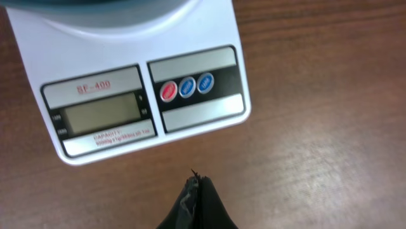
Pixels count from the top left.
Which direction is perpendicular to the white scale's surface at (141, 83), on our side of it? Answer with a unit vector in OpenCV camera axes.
x=0.18, y=0.16, z=-0.97
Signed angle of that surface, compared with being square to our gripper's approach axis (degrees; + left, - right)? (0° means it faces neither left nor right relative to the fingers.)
-11
